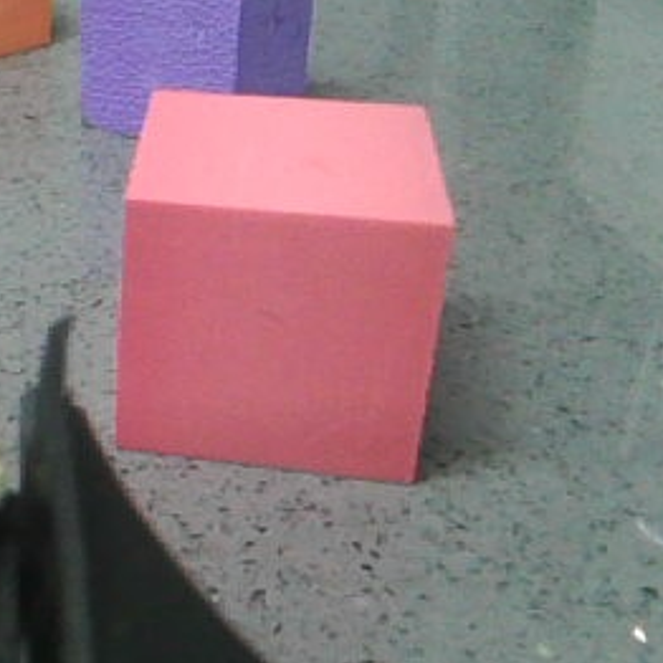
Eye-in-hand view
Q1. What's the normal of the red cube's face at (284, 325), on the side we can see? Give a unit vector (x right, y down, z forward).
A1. [0.03, 0.52, -0.85]

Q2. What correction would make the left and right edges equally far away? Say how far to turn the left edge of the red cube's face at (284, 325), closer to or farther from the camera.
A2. 0°

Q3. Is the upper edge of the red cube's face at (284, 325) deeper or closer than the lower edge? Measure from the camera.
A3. closer

